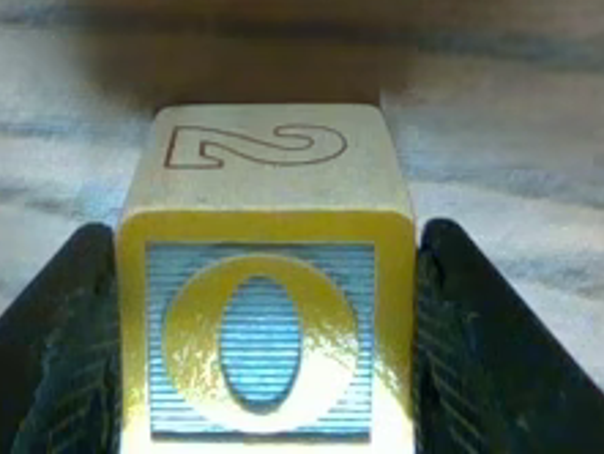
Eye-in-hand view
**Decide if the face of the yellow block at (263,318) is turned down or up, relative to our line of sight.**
down

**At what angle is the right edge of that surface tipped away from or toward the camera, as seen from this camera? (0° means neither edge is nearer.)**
0°

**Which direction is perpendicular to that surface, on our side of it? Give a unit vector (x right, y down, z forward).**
x=0.04, y=0.39, z=-0.92

